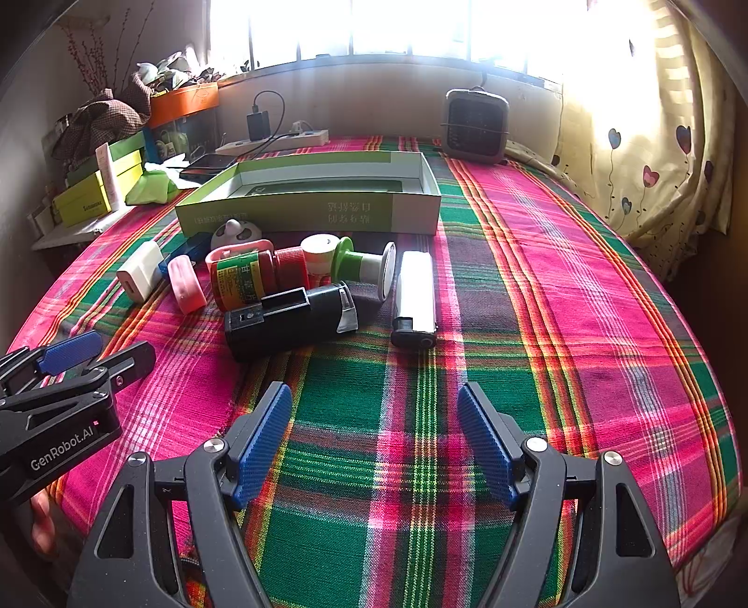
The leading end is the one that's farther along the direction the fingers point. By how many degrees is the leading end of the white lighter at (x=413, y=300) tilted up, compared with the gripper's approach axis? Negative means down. 30
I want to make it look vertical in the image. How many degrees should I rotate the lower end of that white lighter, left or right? turn it 1 degree right
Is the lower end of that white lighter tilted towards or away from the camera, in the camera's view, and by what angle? 50 degrees towards
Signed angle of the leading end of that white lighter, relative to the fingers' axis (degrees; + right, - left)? 8
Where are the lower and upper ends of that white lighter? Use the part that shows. (x=412, y=349) and (x=414, y=251)
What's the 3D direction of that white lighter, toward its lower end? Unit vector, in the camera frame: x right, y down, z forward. [-0.11, 0.68, -0.73]
